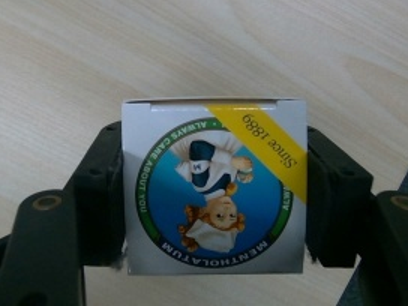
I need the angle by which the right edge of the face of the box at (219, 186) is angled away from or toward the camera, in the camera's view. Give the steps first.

Normal (right, down, forward): (0.07, 0.12, -0.99)
Result: away from the camera by 7 degrees

